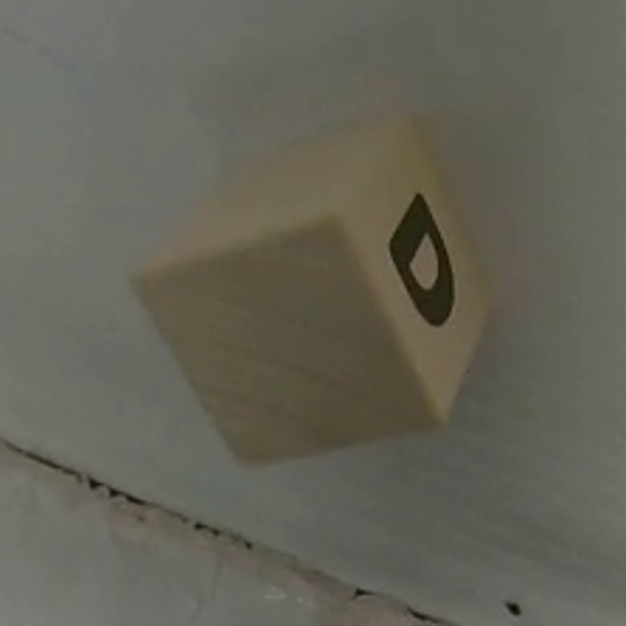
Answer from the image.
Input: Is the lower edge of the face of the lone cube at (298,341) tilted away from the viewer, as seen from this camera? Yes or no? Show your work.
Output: Normal (right, down, forward): [-0.32, 0.52, -0.79]
Result: Yes.
